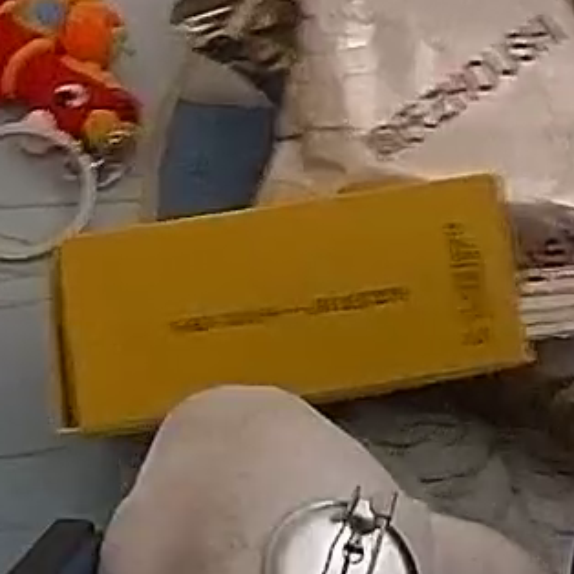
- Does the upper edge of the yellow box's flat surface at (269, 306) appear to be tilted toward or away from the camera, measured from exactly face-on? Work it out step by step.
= Normal (right, down, forward): x=0.00, y=-0.15, z=-0.99
Result: Away
